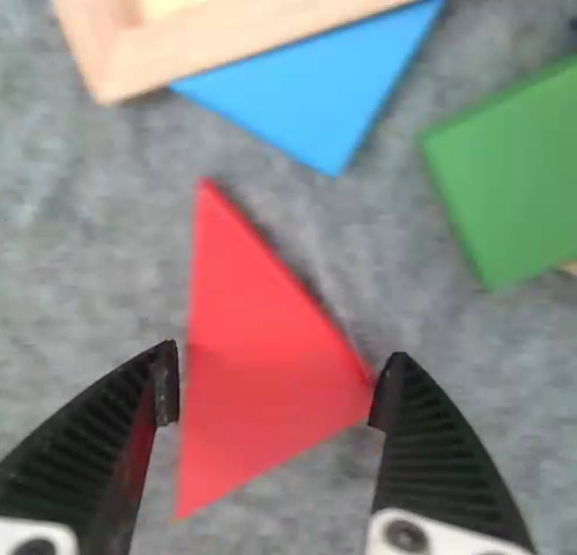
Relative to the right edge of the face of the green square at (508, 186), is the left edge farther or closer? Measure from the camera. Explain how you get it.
Normal (right, down, forward): (0.13, 0.48, -0.87)
Result: closer
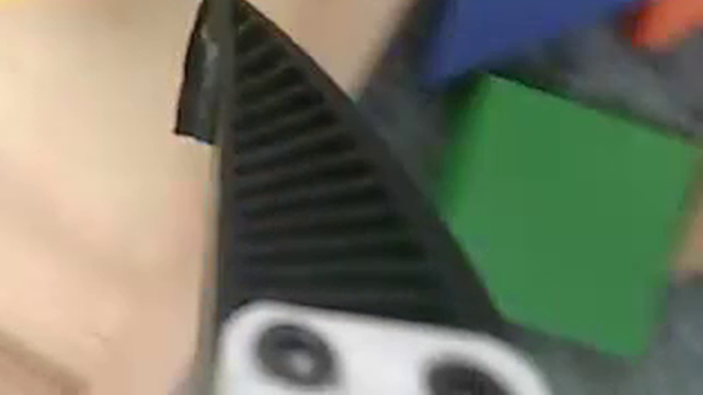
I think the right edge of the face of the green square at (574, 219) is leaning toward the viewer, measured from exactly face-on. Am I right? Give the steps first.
Normal (right, down, forward): (0.28, 0.34, -0.90)
Result: no
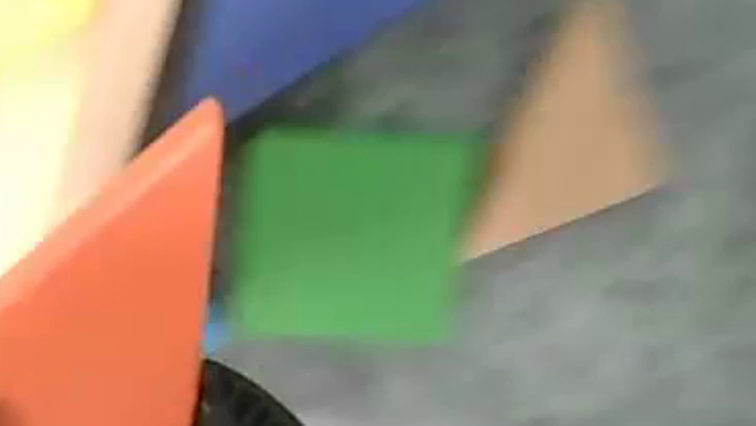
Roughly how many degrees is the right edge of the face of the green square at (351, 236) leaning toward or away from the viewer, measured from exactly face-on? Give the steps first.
Normal (right, down, forward): (0.26, 0.30, -0.92)
Result: away by 14 degrees
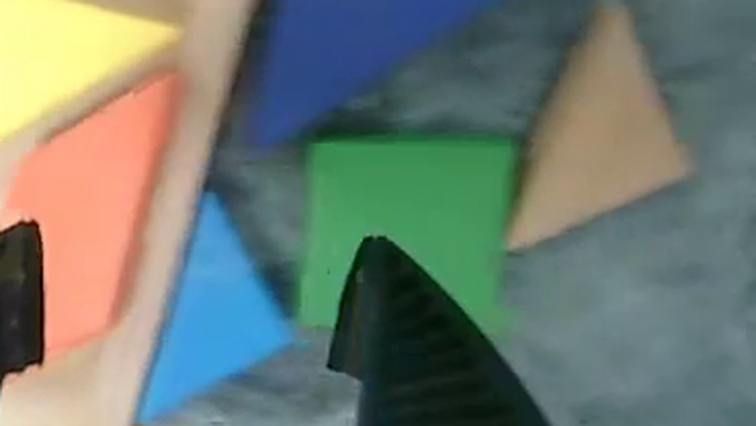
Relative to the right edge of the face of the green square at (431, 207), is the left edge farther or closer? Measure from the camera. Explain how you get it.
Normal (right, down, forward): (0.17, 0.34, -0.93)
Result: closer
